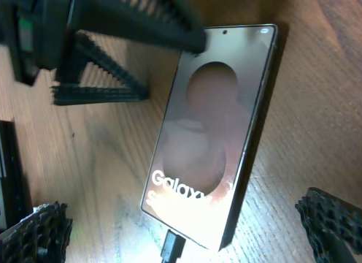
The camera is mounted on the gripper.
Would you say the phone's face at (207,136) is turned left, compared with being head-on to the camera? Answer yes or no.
Yes.
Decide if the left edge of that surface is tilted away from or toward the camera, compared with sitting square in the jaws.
Away.
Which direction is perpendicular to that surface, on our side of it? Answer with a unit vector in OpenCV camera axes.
x=-0.57, y=-0.12, z=-0.81
